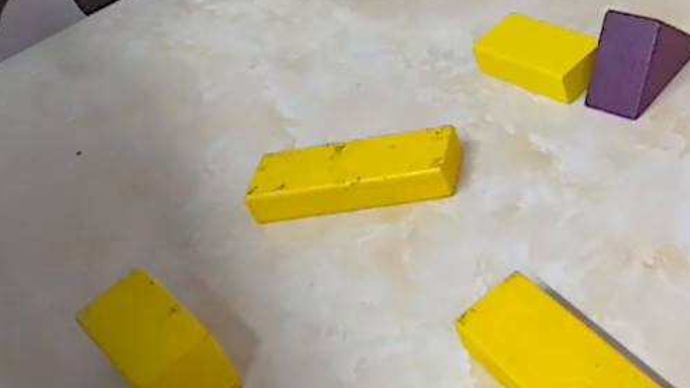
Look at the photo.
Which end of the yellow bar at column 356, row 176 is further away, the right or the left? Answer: left
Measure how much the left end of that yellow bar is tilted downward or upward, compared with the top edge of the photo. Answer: down by 7 degrees
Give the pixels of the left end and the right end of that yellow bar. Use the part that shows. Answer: column 244, row 190 and column 463, row 162
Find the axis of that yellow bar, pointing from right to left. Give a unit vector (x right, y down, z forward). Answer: (-0.90, 0.11, 0.42)
